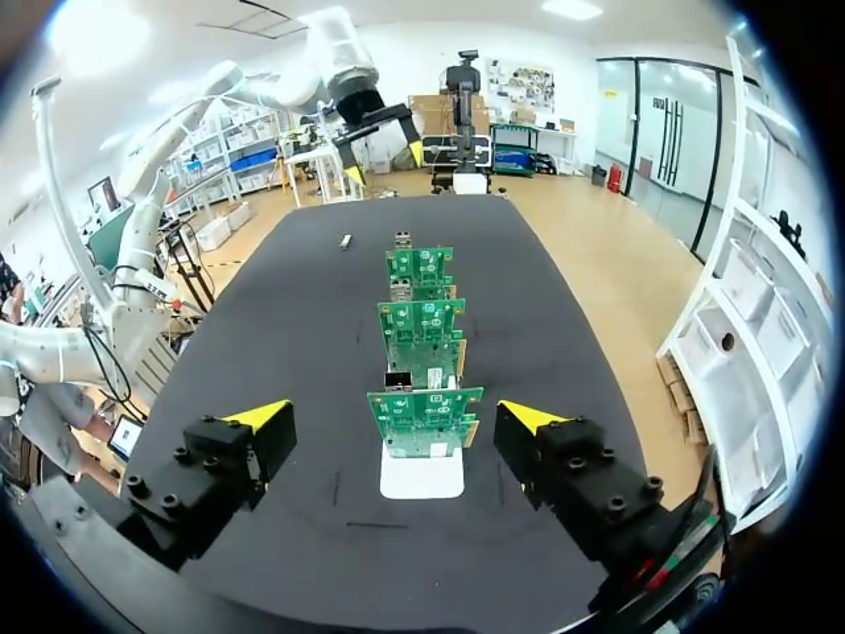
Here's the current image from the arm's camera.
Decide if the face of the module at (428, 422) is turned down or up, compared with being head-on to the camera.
Down.
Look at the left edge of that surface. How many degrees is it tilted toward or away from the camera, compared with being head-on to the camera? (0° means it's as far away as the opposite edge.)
3° toward.
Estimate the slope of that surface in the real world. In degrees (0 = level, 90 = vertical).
89°.
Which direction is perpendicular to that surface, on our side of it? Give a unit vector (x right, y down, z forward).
[0.01, 0.70, -0.72]
